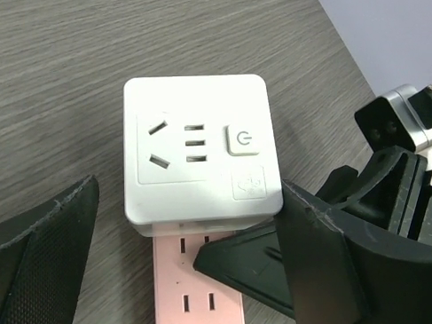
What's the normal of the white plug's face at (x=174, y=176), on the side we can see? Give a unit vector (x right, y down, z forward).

[0.18, -0.26, -0.95]

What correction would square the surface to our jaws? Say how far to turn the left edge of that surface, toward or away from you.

turn it away from me by 7 degrees

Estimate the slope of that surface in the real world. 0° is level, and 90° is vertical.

24 degrees

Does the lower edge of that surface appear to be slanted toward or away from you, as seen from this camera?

toward

